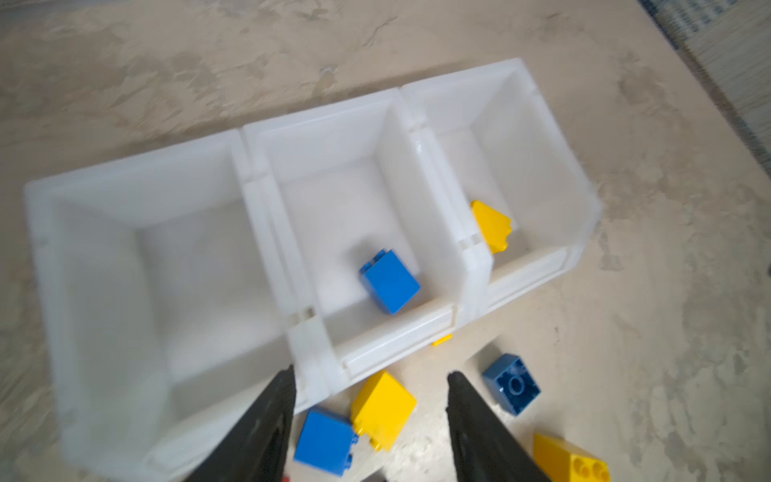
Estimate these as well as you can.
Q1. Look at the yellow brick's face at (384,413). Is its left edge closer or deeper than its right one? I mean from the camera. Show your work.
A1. Normal (right, down, forward): (0.21, -0.23, -0.95)
Result: closer

